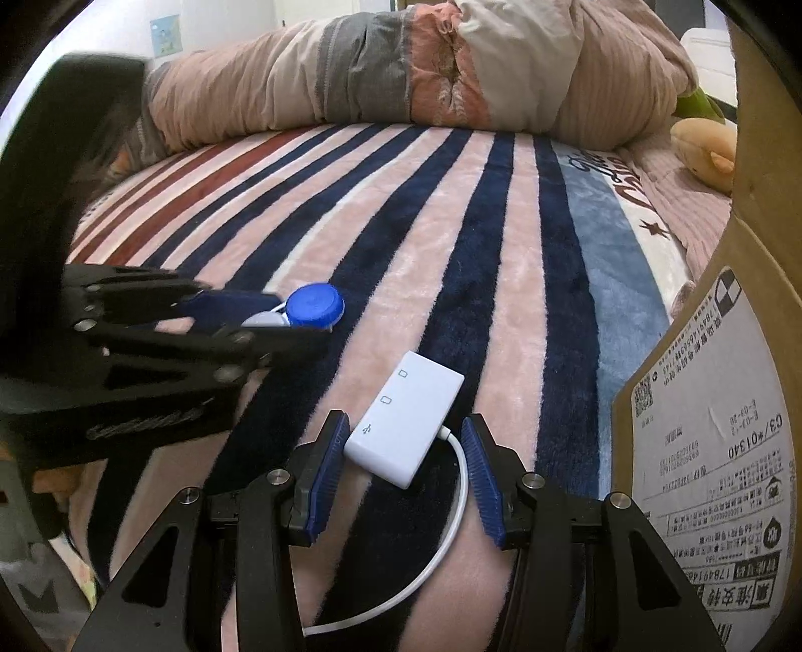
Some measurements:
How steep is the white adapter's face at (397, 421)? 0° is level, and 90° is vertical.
4 deg.
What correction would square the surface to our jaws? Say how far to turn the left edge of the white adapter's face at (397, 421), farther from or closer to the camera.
Turn it 1 deg closer to the camera.
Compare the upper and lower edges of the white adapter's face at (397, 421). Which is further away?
Upper.
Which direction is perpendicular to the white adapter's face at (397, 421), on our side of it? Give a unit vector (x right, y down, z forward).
x=-0.02, y=-0.70, z=-0.72
